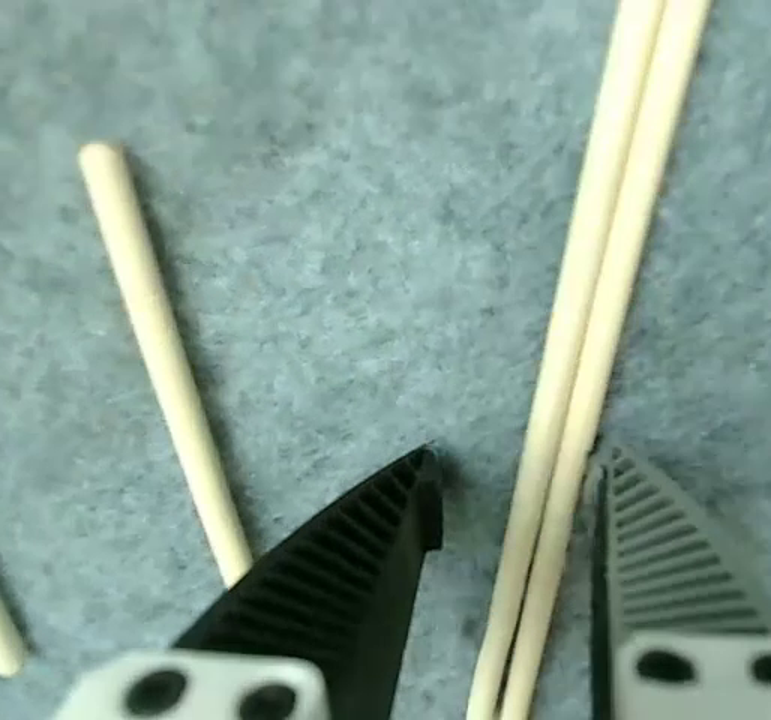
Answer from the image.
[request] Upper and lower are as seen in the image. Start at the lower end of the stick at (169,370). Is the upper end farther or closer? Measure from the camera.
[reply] closer
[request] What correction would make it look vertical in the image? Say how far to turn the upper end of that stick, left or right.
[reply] turn it 18 degrees right
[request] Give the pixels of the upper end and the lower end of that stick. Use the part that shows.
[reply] (94,143) and (239,582)
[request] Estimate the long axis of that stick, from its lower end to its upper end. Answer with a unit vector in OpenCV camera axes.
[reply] [-0.16, -0.90, -0.41]
